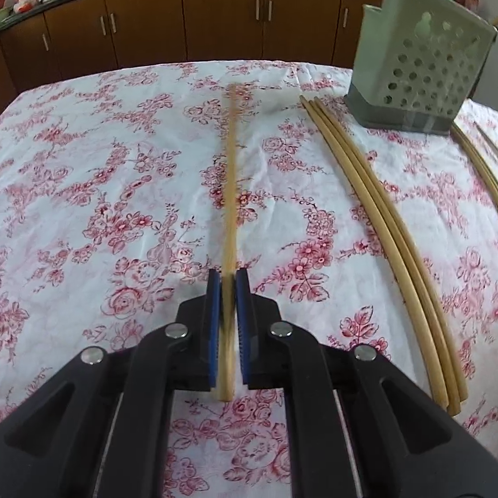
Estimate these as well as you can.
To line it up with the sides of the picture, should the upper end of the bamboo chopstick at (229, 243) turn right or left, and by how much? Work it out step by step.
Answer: Ends: upper (232, 84); lower (225, 401)
Result: turn it 1 degree left
